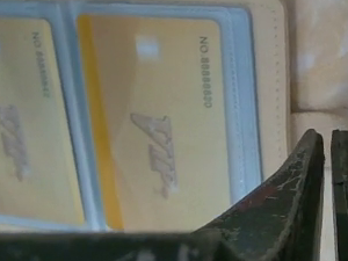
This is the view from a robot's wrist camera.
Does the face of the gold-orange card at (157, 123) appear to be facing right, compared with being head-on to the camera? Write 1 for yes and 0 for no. 0
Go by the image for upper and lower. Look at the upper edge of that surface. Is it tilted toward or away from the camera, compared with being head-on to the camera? toward the camera
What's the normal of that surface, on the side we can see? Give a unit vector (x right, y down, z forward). (-0.50, 0.36, -0.79)
